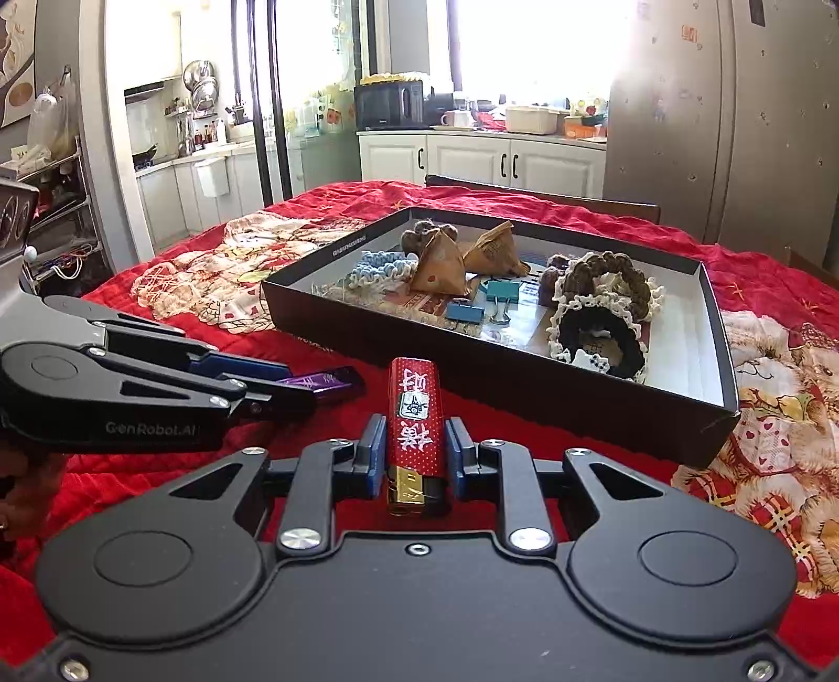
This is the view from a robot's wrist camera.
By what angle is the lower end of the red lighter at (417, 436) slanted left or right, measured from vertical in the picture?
Right by 3°.

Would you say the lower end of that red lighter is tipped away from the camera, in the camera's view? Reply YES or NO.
NO

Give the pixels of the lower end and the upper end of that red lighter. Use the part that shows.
(421, 515) and (413, 357)

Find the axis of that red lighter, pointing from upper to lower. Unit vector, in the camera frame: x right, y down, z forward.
[0.04, 0.57, -0.82]

